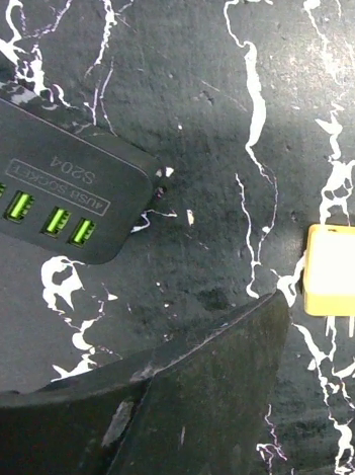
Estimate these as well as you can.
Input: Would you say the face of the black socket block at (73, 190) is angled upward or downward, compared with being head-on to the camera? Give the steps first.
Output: Normal (right, down, forward): x=-0.09, y=0.35, z=-0.93
Result: Downward
